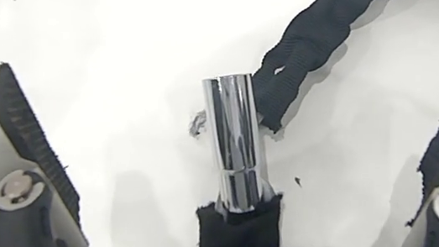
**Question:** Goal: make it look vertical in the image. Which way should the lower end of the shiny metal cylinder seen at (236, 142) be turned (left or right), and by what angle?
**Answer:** turn it 10 deg left

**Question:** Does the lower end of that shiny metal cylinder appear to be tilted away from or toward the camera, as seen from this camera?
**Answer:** away

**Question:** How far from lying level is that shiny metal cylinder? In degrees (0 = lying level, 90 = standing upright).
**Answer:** 30 deg

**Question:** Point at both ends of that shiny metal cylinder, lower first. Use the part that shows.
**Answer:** (248, 211) and (225, 76)

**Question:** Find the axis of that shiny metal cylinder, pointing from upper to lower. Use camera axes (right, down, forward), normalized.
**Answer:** (0.17, 0.98, 0.11)

